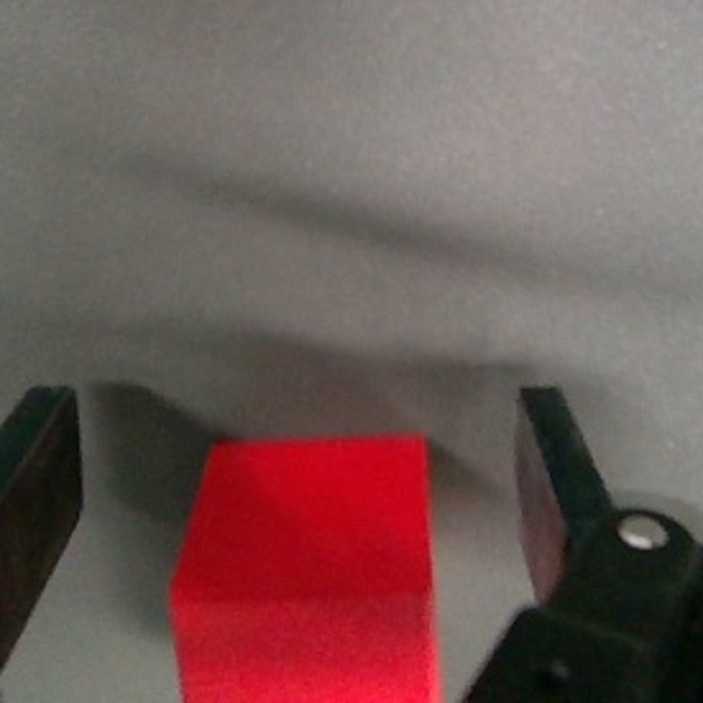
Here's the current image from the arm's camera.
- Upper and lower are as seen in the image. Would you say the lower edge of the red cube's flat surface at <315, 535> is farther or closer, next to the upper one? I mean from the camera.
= Closer
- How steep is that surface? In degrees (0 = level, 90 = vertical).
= 84°
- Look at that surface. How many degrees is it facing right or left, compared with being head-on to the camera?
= 6° left
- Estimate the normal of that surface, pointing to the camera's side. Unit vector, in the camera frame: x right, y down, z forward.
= x=-0.06, y=-0.85, z=-0.53
